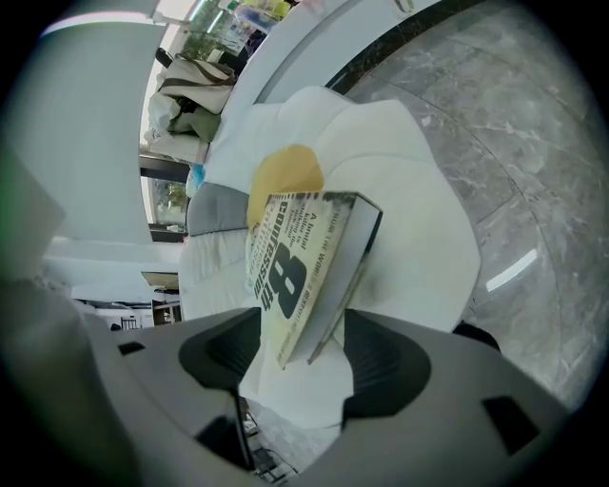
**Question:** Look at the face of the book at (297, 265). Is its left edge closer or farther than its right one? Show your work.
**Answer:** Normal (right, down, forward): (-0.84, -0.21, -0.51)
Result: Farther

